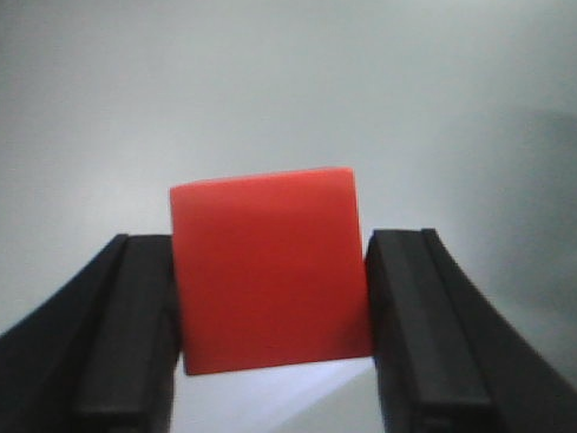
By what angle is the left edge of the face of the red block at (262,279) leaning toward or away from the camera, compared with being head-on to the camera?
3 degrees toward

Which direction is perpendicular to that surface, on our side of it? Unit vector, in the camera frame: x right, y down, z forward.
x=0.10, y=-0.09, z=-0.99

